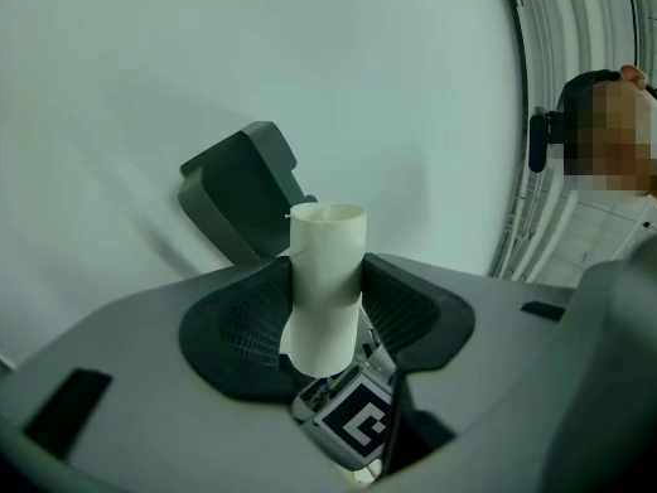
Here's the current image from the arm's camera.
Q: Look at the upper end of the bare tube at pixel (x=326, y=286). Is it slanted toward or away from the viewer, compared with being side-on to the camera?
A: toward the viewer
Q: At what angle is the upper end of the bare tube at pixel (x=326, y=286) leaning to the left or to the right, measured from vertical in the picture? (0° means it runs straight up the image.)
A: to the right by 4 degrees
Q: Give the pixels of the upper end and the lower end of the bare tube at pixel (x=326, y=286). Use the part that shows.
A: (x=331, y=204) and (x=318, y=379)
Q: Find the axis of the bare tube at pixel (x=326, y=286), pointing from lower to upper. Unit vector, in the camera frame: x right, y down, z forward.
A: x=0.06, y=-0.89, z=-0.45
